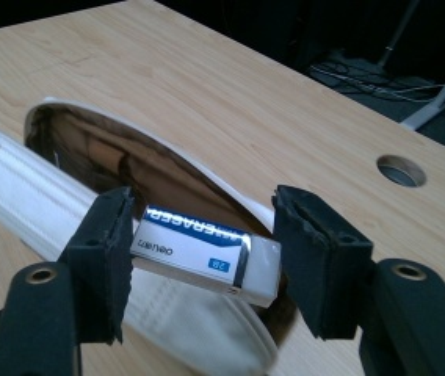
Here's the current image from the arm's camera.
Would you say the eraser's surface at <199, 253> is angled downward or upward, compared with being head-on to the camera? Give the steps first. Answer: Normal (right, down, forward): [0.13, -0.54, -0.83]
Result: Up.
